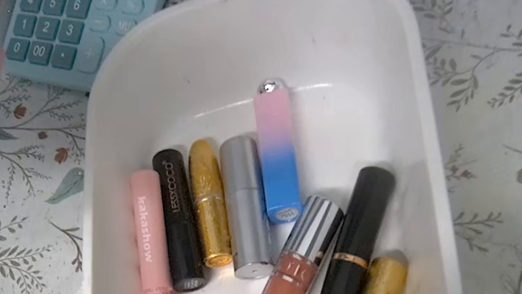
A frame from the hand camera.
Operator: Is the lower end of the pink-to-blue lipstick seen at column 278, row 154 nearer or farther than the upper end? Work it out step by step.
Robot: Ends: lower column 285, row 223; upper column 270, row 79
Axis, upper to lower (right, down, forward): [0.10, 0.83, -0.55]
Result: Nearer
